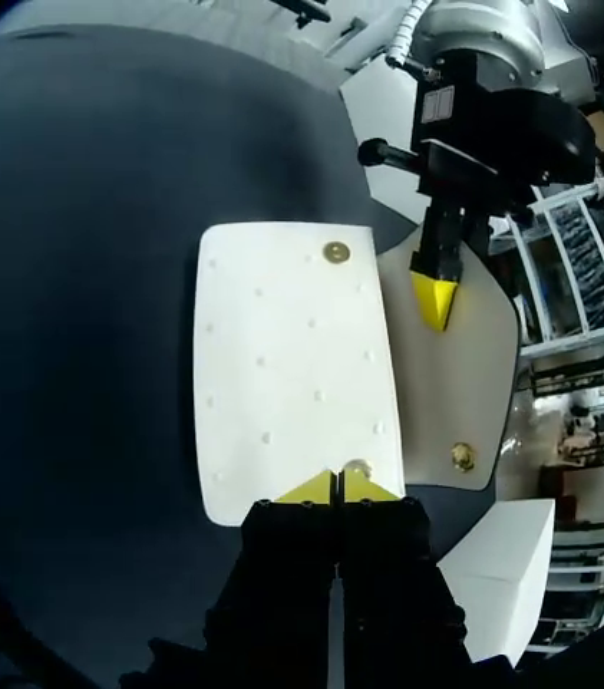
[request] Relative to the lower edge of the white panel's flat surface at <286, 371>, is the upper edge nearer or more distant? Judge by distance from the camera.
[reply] more distant
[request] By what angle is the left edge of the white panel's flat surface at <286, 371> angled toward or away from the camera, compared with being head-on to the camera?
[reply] 2° toward the camera
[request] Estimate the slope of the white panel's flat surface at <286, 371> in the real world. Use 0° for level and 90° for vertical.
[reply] 31°
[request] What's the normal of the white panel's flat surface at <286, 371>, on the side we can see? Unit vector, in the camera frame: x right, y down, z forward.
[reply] x=0.09, y=-0.27, z=-0.96
